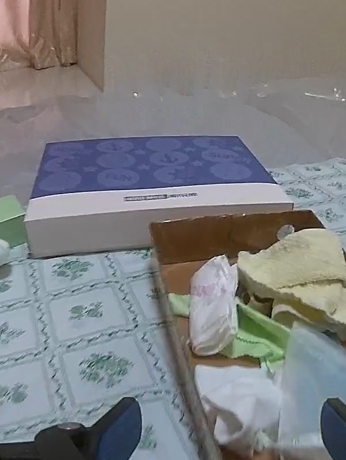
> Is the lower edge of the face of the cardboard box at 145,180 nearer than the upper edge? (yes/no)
yes
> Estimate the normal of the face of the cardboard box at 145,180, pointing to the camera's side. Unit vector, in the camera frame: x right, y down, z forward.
(0.02, -0.85, -0.53)
